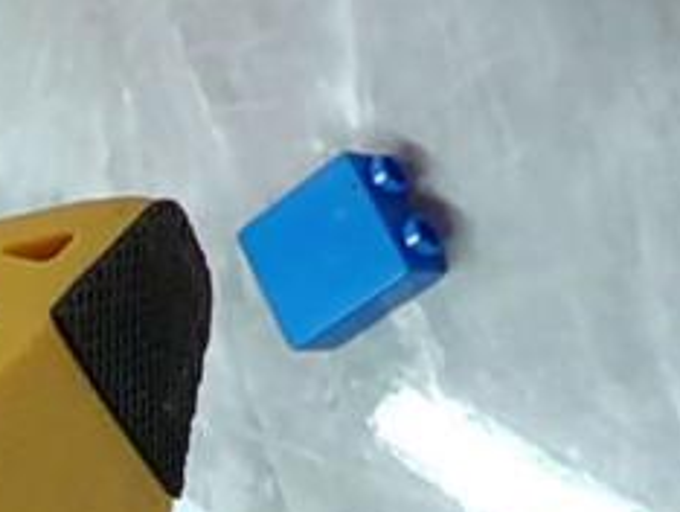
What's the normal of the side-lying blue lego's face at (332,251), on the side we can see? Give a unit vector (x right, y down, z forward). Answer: (-0.58, -0.01, -0.82)
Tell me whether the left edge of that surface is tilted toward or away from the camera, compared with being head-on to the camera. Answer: Away.
